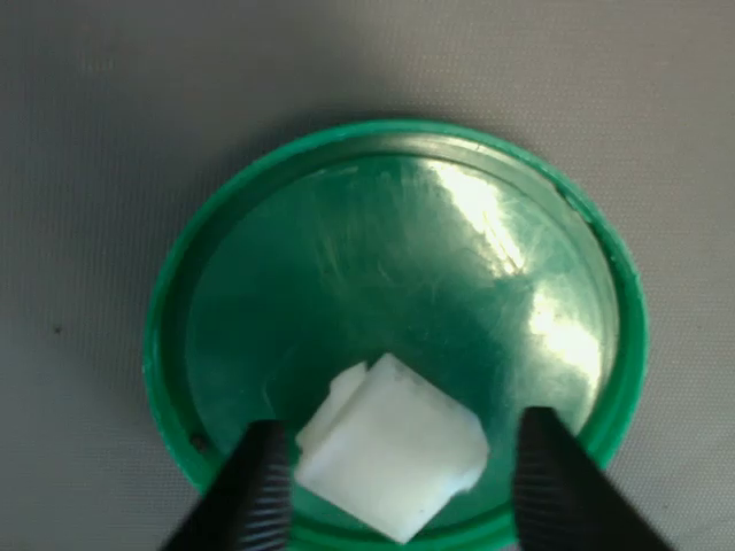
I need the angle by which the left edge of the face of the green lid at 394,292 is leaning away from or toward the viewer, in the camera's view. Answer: 4 degrees toward
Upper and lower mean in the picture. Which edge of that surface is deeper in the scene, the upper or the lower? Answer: lower
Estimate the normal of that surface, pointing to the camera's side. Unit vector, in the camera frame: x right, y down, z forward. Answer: (0.03, 0.31, -0.95)
